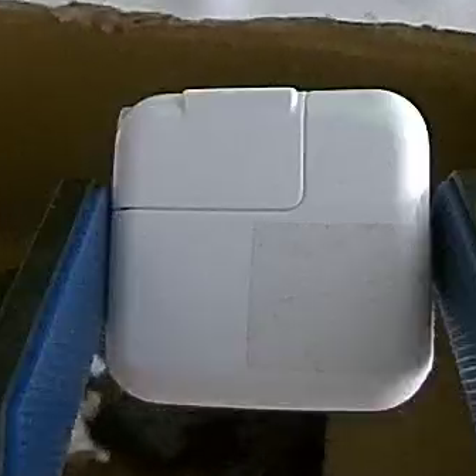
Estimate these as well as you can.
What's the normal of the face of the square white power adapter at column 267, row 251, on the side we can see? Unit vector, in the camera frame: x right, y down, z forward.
[-0.13, -0.06, -0.99]
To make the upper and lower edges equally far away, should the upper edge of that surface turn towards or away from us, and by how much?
turn it towards us by 3 degrees
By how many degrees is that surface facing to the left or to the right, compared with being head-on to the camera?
left by 6 degrees
